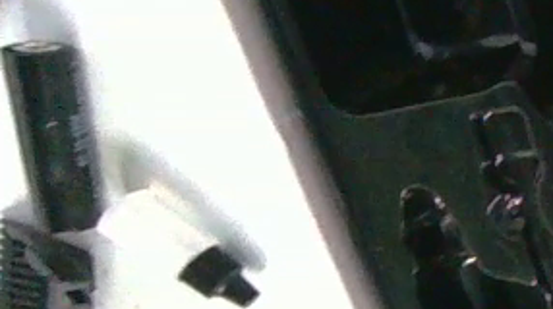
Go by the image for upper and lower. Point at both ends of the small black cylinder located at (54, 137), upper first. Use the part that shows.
(34, 41) and (73, 230)

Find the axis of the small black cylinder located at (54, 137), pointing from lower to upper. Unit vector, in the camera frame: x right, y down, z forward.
x=-0.08, y=-0.94, z=-0.33

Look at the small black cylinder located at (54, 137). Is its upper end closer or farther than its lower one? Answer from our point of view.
Closer.

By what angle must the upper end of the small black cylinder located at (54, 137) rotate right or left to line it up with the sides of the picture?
Turn it 12 deg right.

